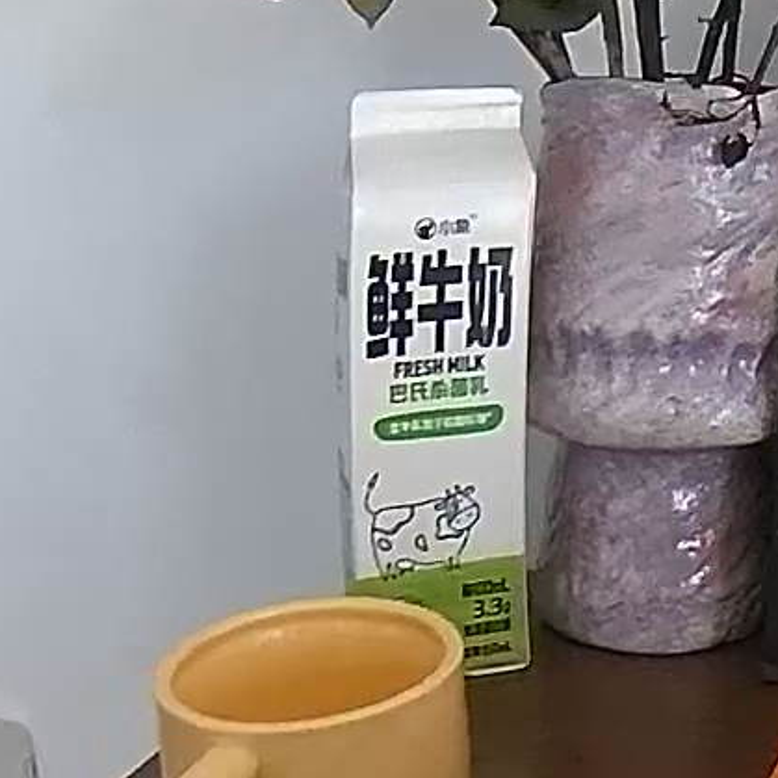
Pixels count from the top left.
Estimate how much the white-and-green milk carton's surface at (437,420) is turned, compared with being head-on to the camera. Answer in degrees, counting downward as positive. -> 11
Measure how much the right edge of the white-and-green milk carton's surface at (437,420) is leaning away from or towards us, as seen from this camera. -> away from us by 9 degrees
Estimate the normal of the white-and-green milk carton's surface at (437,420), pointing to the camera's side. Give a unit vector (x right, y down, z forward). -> [0.12, 0.17, -0.98]
